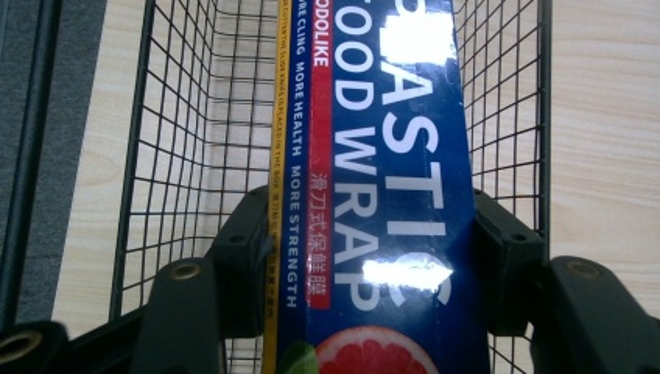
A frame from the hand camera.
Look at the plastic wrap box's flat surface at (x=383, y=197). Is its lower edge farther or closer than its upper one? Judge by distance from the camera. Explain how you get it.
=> Normal (right, down, forward): [0.10, -0.26, -0.96]
Result: Closer.
